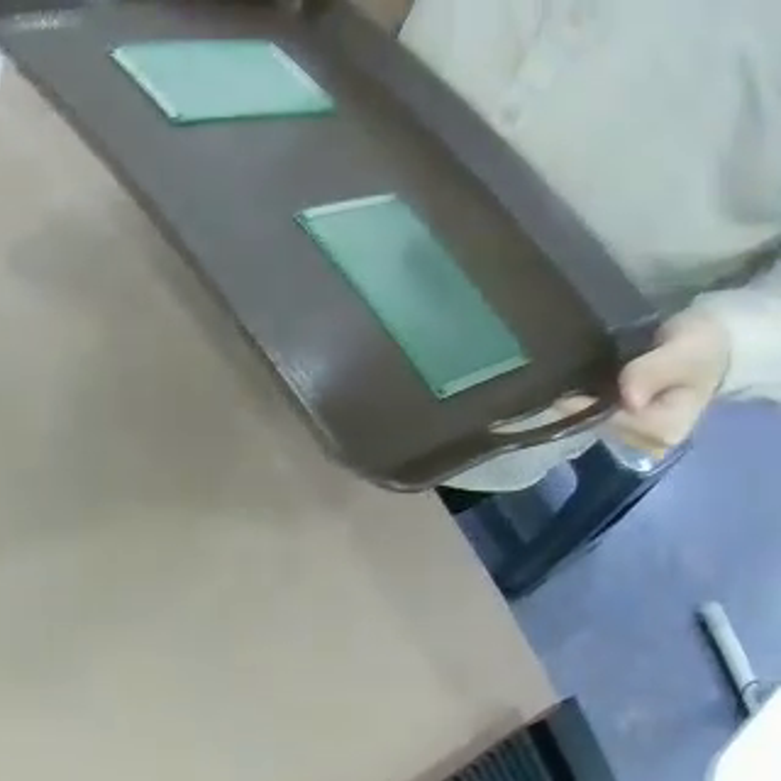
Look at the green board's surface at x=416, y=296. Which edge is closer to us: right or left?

Left

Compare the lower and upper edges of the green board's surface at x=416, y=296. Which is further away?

Upper

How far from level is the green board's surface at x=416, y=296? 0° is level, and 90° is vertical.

7 degrees

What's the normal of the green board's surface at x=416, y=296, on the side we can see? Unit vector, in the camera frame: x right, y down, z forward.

[0.46, -0.58, -0.68]

